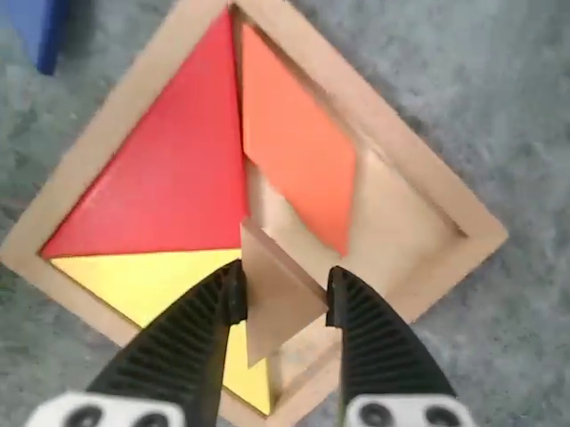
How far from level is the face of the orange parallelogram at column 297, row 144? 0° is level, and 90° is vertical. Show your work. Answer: Normal (right, down, forward): x=-0.01, y=0.33, z=-0.94
Up: x=0.02, y=0.30, z=-0.95
Result: 2 deg.
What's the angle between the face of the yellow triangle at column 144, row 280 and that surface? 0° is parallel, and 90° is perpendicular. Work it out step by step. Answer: Normal (right, down, forward): x=0.02, y=0.30, z=-0.95
Other normal: x=-0.01, y=0.33, z=-0.94
Result: 2 deg.
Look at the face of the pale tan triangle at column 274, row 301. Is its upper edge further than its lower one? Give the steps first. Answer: Normal (right, down, forward): x=-0.28, y=0.32, z=-0.91
Result: No.
